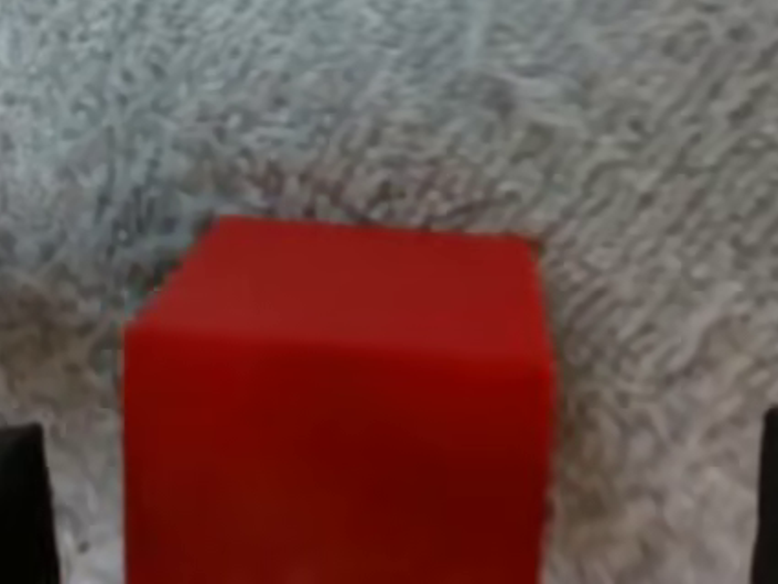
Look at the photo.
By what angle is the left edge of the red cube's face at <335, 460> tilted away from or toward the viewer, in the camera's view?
away by 7°

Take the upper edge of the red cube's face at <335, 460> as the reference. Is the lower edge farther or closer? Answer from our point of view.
farther

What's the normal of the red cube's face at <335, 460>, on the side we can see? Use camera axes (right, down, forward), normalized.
(-0.07, 0.27, -0.96)

